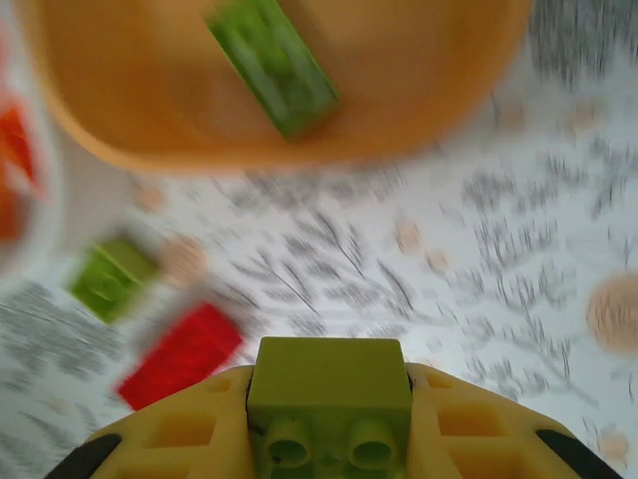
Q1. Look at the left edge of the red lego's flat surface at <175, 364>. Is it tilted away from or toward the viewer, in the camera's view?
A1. Away

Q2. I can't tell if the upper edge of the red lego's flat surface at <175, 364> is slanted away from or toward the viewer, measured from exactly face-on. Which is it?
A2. Toward

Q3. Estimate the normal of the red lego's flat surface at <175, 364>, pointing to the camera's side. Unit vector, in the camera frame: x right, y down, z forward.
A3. x=-0.18, y=0.15, z=-0.97

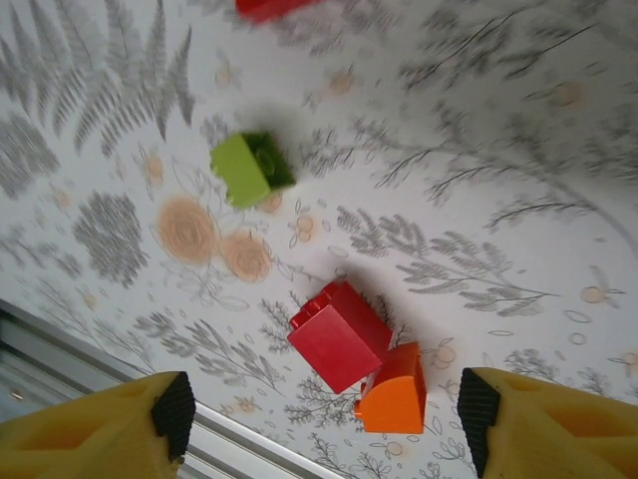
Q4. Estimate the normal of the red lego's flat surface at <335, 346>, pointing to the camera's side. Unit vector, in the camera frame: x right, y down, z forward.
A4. x=-0.31, y=0.24, z=-0.92

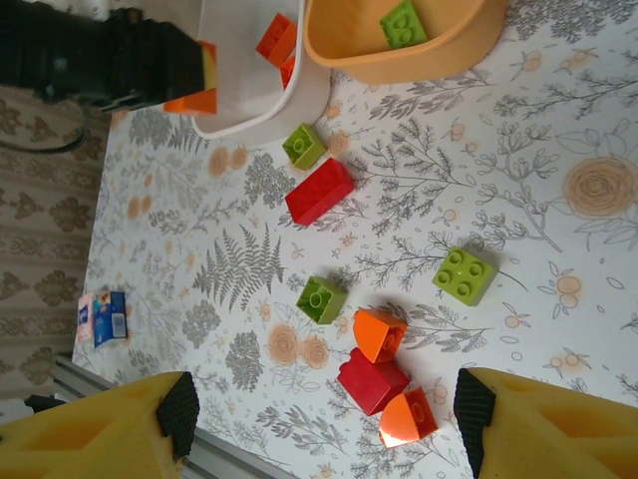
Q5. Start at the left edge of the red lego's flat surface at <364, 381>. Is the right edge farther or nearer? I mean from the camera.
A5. Nearer

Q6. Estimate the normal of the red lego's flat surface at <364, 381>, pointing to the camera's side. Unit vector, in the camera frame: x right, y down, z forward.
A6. x=-0.62, y=-0.15, z=-0.77

